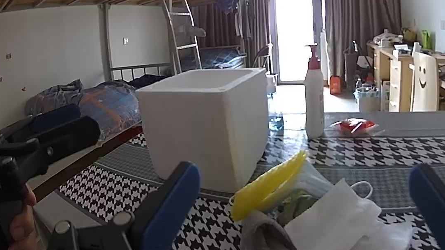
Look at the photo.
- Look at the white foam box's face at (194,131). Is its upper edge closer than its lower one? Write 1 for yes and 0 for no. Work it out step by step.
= Normal (right, down, forward): [-0.44, 0.38, -0.82]
Result: 1
